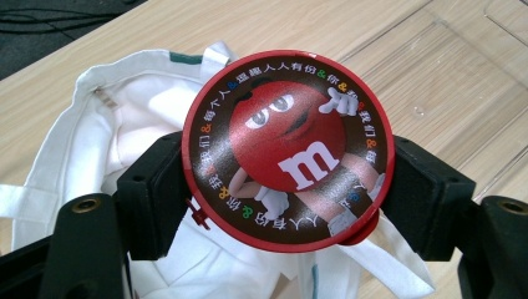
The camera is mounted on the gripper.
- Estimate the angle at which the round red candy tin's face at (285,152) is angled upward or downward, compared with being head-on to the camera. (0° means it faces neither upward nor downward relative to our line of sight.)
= Up by 11°.
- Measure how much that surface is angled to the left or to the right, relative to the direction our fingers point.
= Right by 1°.
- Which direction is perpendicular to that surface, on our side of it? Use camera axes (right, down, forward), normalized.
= x=0.01, y=-0.20, z=-0.98
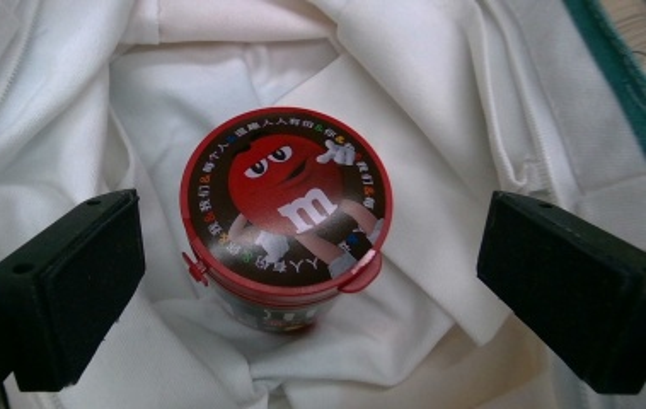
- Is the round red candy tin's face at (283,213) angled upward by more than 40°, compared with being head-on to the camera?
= No.
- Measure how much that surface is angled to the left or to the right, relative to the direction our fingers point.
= Right by 2°.
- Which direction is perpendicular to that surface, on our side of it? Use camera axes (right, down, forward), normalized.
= x=0.12, y=-0.42, z=-0.90
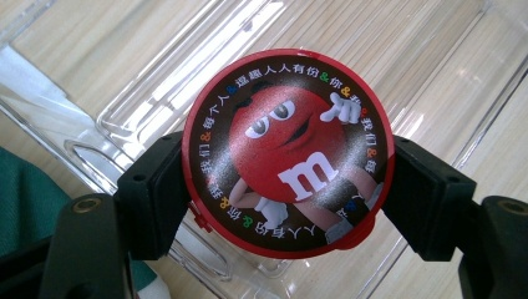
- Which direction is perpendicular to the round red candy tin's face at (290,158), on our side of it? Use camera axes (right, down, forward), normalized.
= x=0.01, y=-0.07, z=-1.00
